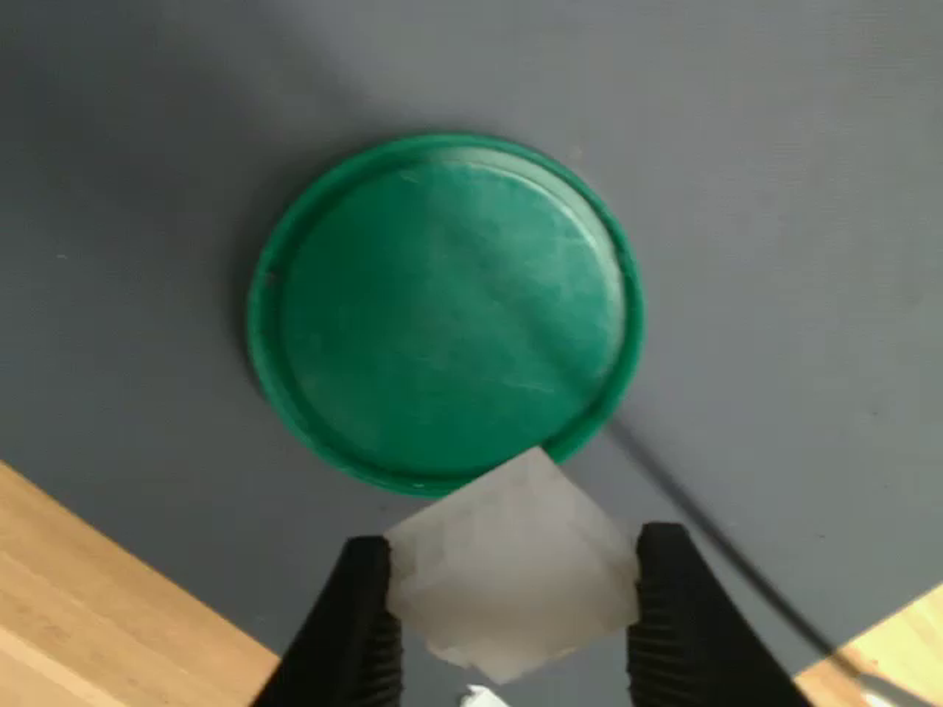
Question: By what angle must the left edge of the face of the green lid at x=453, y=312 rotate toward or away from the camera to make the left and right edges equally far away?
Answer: Turn it 4° away from the camera.

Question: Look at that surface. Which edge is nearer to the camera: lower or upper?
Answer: Upper.

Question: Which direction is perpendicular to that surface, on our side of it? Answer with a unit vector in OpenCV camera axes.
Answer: [0.08, 0.42, -0.90]

